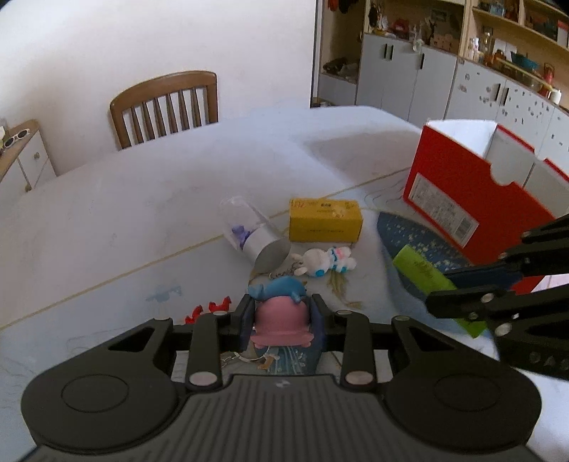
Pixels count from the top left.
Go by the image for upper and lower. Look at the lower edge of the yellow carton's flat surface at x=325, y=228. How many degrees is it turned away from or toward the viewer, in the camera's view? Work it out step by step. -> Normal (right, down, forward): (0.01, 0.62, -0.78)
Result: Away by 38°
